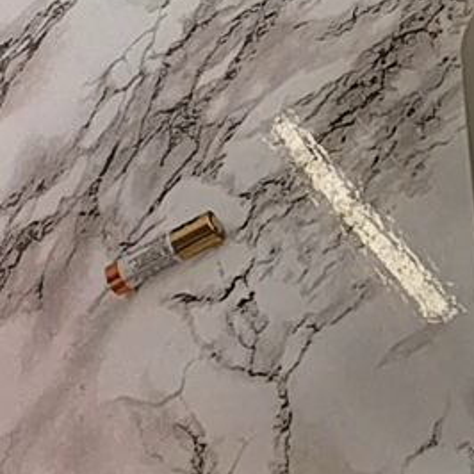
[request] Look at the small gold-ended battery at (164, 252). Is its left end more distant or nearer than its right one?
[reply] More distant.
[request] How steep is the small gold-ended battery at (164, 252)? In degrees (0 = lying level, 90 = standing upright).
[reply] 3°.
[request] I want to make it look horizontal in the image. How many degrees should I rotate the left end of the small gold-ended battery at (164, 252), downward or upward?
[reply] Turn it 27° up.
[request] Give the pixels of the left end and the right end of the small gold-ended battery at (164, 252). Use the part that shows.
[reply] (107, 281) and (221, 224)
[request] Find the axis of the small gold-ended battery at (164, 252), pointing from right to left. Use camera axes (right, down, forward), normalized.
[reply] [-0.89, 0.40, 0.21]
